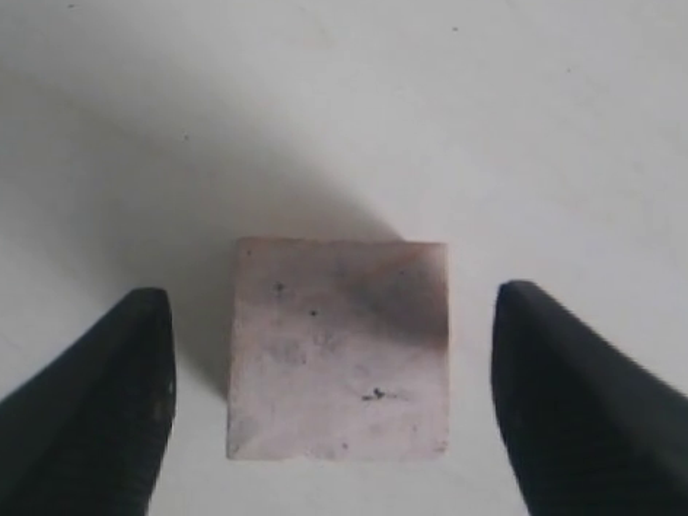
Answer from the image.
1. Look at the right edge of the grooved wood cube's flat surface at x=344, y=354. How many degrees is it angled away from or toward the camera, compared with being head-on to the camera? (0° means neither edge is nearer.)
4° away.
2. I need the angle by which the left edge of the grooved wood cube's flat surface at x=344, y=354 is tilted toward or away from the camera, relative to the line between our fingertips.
1° toward.
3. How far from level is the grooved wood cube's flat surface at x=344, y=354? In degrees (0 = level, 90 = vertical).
3°.
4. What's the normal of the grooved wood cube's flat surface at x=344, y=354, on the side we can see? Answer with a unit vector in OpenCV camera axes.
x=0.06, y=0.02, z=-1.00
